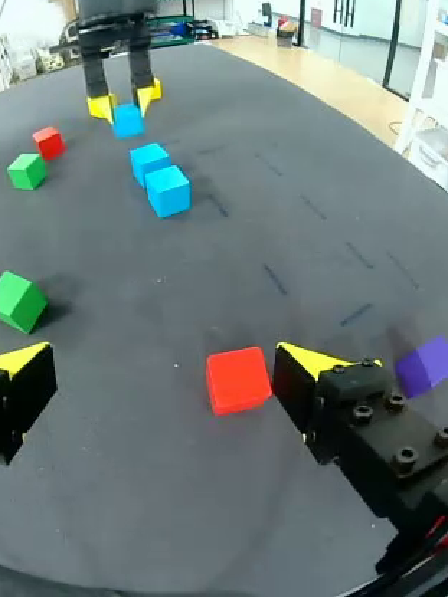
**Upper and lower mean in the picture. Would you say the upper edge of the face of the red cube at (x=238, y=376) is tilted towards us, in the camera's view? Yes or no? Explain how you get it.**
Normal (right, down, forward): (0.08, -0.50, -0.86)
Result: No.

